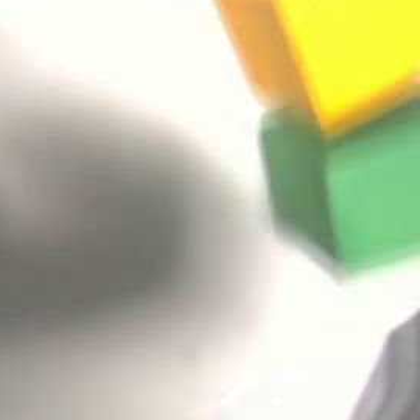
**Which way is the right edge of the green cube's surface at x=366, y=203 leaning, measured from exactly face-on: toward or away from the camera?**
away from the camera

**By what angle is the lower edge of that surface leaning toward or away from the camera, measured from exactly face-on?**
away from the camera by 21 deg

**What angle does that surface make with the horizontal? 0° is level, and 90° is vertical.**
8 deg

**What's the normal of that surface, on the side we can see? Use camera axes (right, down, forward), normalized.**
(0.23, 0.34, -0.91)

